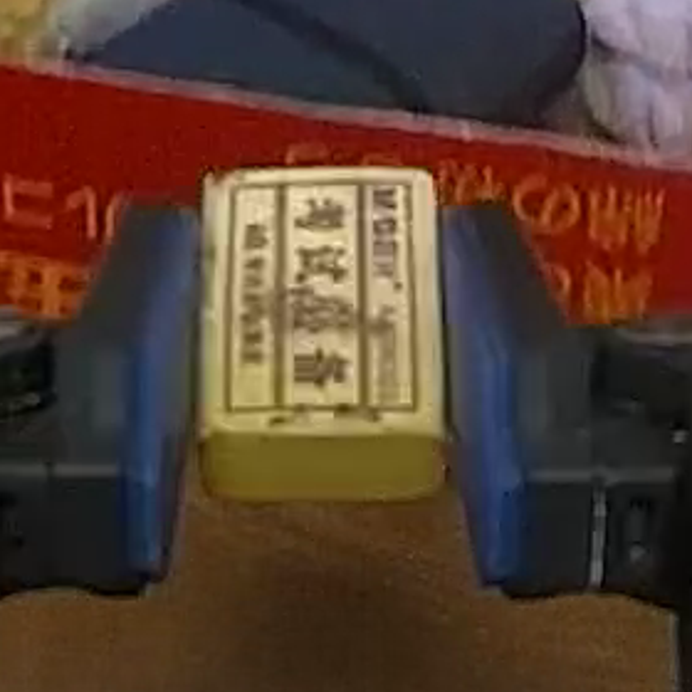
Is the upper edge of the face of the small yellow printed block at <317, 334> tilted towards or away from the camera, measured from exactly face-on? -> away
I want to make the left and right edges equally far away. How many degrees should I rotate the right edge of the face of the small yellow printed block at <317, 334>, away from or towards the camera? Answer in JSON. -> {"turn": "away", "degrees": 3}
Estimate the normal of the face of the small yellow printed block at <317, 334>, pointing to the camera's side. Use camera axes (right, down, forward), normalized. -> (-0.03, -0.59, -0.81)
